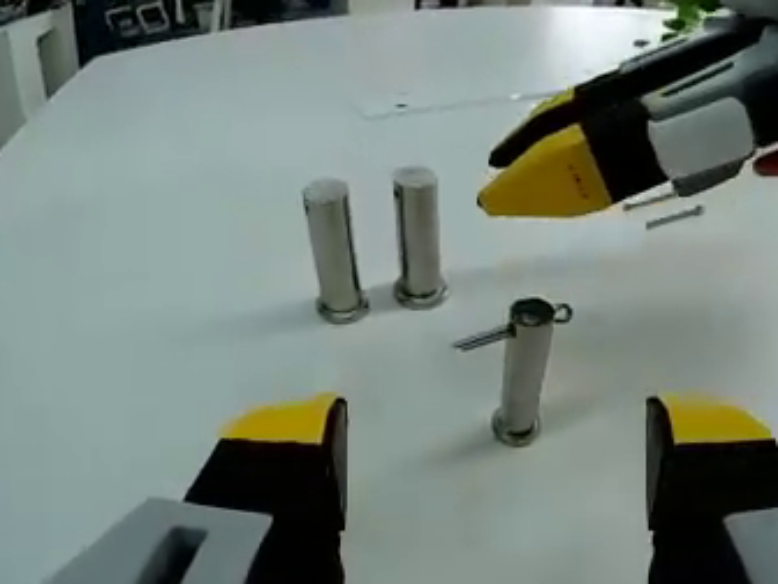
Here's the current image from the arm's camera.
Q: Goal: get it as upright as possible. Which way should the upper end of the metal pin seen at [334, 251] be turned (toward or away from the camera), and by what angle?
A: Turn it toward the camera by 1°
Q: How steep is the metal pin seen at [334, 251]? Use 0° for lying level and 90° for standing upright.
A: 88°
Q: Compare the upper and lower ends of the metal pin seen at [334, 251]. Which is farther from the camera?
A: Lower
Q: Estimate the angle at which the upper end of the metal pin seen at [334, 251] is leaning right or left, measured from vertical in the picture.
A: Left by 8°
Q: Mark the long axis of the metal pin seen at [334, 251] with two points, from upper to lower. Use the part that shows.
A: [325, 179] and [346, 323]
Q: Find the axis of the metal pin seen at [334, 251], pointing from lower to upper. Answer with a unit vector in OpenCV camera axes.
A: x=-0.06, y=-0.77, z=-0.64
